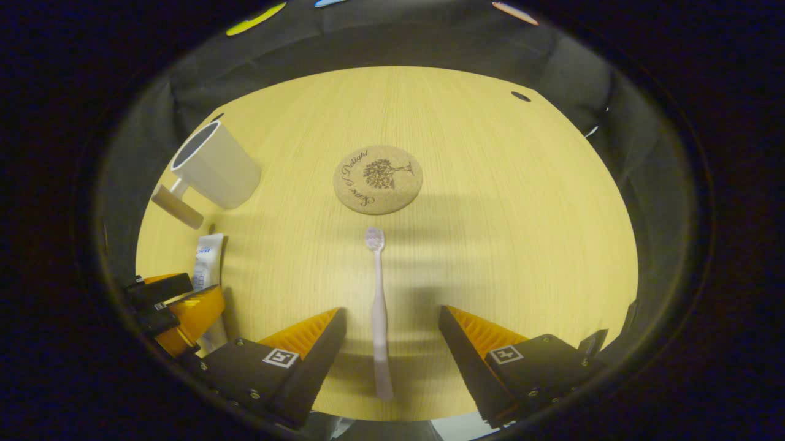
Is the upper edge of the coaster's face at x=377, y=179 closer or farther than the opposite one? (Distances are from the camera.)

farther

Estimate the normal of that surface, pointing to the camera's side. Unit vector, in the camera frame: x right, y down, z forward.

(0.01, -0.41, -0.91)

